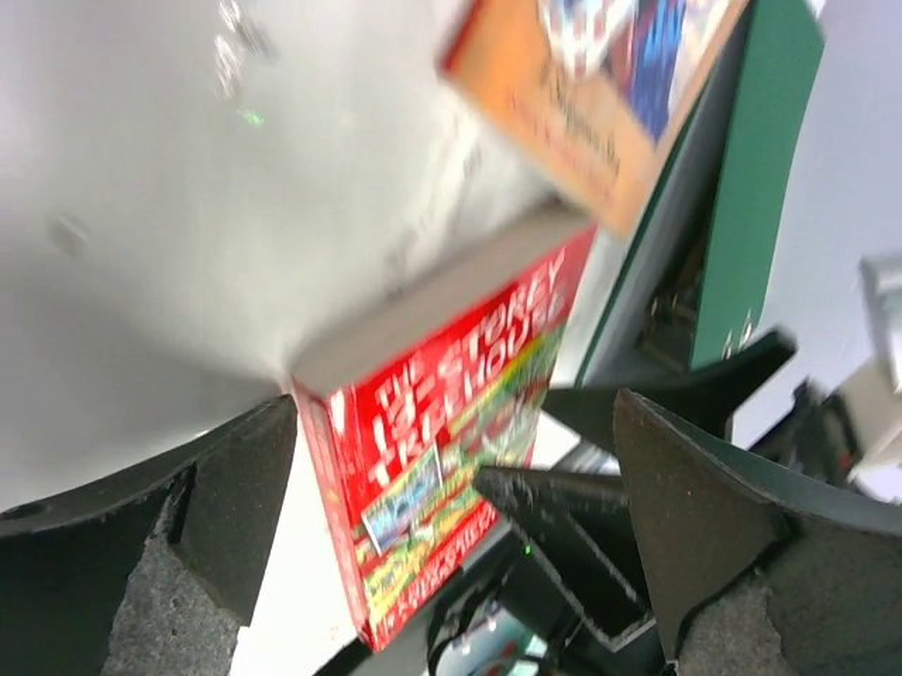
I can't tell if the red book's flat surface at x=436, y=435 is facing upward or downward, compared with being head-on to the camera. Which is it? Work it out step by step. Normal (right, down, forward): [0.74, 0.47, -0.49]
Result: Downward.
